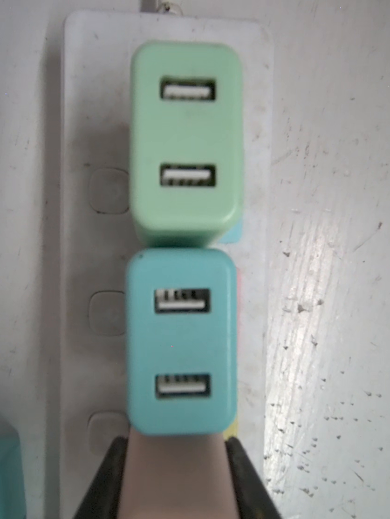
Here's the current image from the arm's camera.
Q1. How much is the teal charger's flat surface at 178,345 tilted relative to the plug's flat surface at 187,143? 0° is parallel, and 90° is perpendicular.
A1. 1 degree

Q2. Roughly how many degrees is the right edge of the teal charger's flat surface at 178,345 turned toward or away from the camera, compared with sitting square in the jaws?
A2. away by 3 degrees

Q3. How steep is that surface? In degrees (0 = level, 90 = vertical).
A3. 2 degrees

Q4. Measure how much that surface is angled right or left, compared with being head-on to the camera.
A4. right by 4 degrees

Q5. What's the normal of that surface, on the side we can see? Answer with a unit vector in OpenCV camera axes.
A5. x=0.12, y=-0.02, z=-0.99

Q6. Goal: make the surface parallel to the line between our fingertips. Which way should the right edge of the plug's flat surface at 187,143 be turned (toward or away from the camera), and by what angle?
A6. turn it toward the camera by 3 degrees

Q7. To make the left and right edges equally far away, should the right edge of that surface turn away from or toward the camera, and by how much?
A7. turn it toward the camera by 6 degrees

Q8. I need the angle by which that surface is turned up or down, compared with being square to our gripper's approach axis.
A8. up by 26 degrees

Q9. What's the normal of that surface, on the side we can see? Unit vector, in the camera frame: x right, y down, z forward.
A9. x=0.12, y=-0.03, z=-0.99

